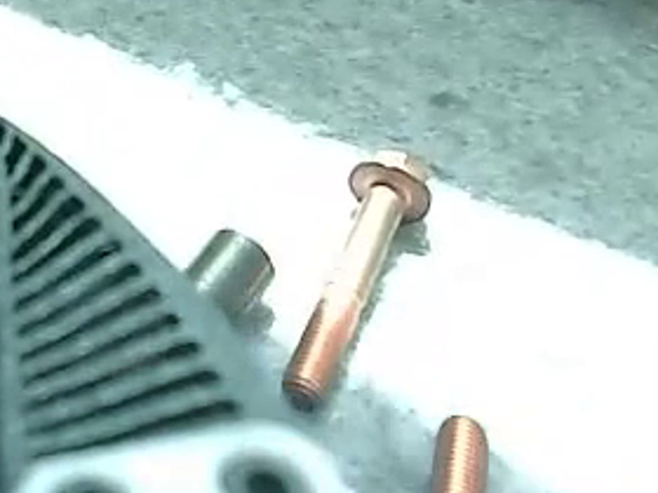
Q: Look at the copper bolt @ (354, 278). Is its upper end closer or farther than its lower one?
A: farther
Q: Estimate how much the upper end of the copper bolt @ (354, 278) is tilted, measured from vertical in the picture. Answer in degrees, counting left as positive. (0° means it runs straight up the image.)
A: -23
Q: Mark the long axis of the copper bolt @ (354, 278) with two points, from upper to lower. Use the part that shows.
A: (407, 154) and (299, 407)
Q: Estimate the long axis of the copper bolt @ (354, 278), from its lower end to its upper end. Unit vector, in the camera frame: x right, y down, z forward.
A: (0.34, -0.71, 0.62)
